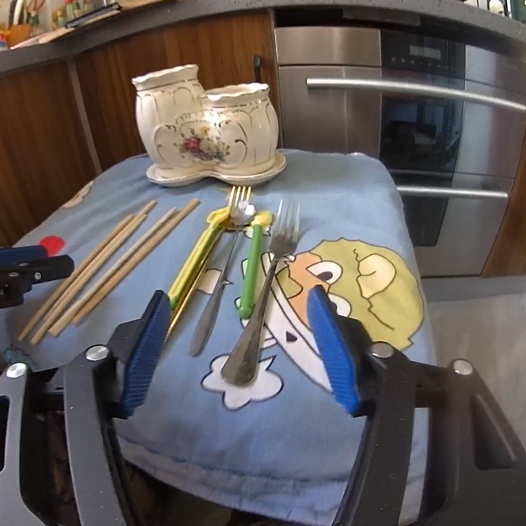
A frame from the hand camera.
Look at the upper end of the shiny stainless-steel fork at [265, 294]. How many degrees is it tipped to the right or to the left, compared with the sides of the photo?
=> to the right by 19 degrees
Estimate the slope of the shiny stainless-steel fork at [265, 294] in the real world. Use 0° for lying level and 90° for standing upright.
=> 1 degree
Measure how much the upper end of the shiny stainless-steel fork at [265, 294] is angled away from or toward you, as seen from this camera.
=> away from me by 46 degrees
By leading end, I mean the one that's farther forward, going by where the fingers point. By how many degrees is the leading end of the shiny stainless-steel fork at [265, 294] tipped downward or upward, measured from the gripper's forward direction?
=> upward by 20 degrees
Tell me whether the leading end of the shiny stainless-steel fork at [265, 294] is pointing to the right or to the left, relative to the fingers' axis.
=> to the right
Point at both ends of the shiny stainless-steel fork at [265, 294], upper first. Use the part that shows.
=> [295, 203] and [232, 384]
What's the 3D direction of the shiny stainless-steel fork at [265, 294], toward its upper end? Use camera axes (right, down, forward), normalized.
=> [0.25, -0.64, 0.73]
